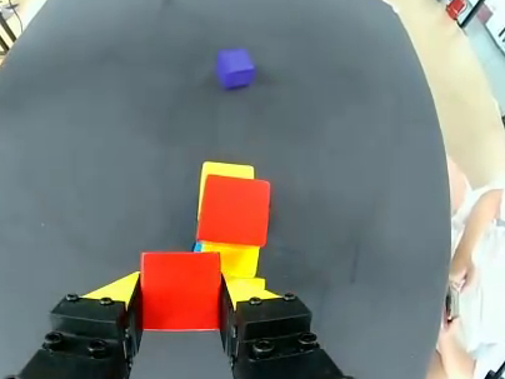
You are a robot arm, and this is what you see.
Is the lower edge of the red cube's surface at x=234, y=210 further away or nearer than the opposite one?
Nearer.
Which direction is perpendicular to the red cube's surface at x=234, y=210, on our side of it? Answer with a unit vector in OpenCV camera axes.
(0.19, -0.25, -0.95)
